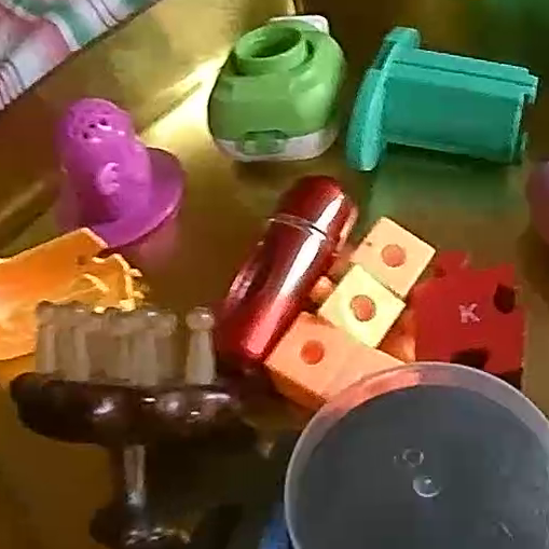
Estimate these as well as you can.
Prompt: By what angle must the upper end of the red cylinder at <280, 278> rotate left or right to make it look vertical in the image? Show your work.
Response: Ends: upper <335, 180>; lower <228, 377>
Result: turn it left by 29°

